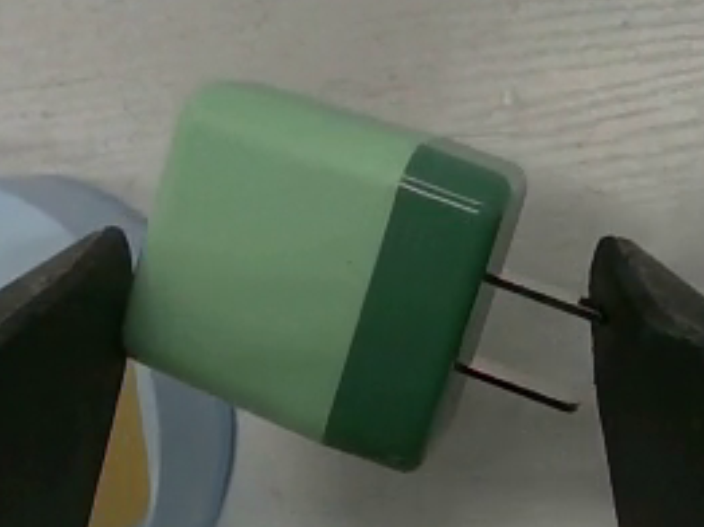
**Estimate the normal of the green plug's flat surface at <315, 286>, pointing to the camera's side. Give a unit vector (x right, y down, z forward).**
[-0.28, 0.17, -0.95]

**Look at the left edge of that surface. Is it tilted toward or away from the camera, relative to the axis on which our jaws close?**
Away.

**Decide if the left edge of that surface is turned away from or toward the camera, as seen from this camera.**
Away.

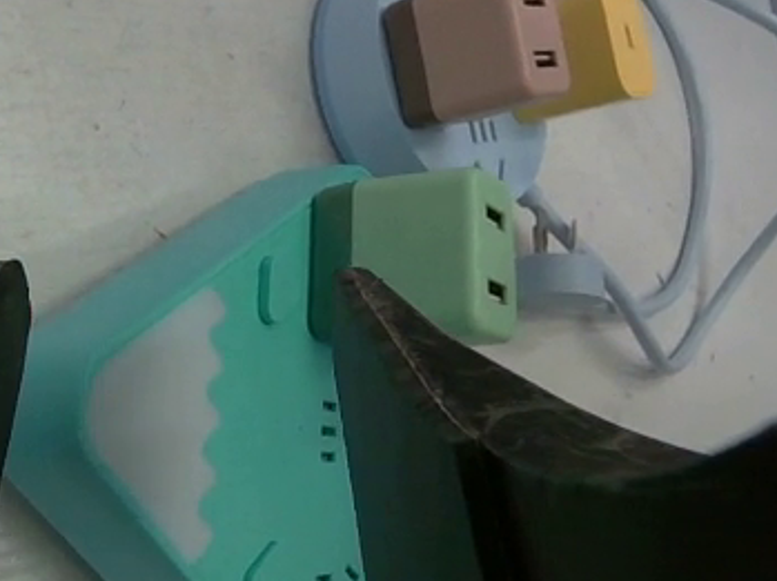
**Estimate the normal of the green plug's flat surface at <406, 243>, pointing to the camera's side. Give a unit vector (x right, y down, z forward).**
[-0.37, -0.13, -0.92]

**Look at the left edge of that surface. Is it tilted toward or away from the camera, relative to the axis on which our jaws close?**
Away.

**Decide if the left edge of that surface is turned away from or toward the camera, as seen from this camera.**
Away.

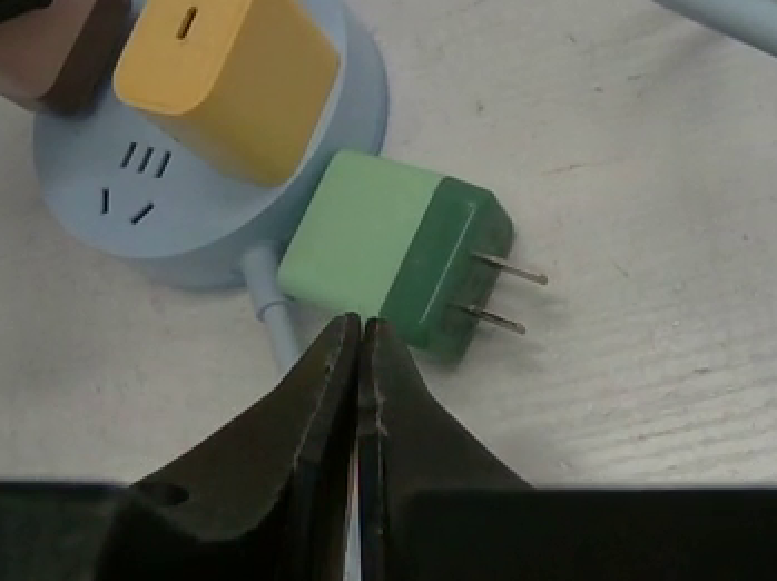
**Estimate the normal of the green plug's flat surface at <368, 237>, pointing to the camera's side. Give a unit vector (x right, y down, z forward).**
[-0.31, -0.28, -0.91]

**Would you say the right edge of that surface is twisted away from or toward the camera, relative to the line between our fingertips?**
Toward.

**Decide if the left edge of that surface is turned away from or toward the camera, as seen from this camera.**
Away.

